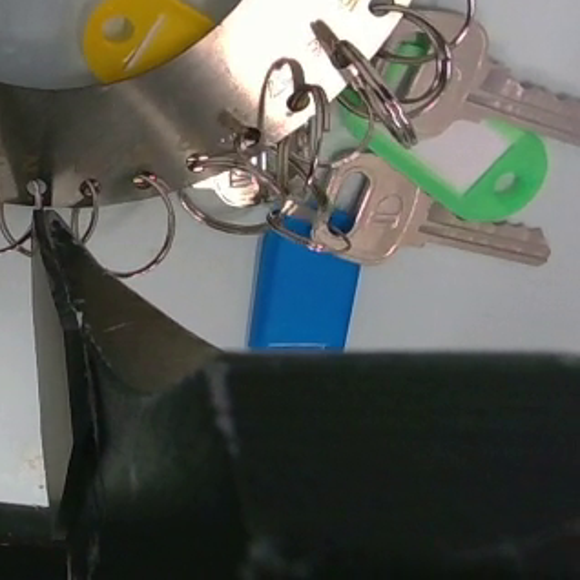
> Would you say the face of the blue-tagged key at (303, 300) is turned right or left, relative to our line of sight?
right
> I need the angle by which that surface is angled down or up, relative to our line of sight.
32 deg down
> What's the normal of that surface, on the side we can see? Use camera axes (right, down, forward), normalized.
(0.27, 0.50, -0.82)
